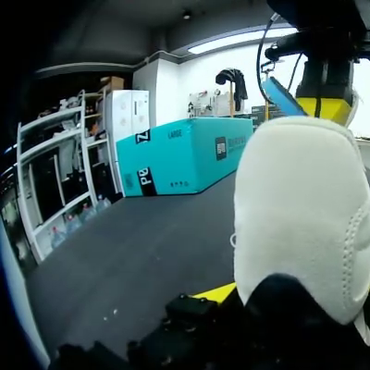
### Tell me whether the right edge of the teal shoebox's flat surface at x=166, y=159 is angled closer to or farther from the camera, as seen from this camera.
Closer

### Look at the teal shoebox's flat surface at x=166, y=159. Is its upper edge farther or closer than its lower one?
Closer

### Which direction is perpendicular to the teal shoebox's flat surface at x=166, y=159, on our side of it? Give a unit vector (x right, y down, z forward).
(-0.55, 0.32, -0.77)

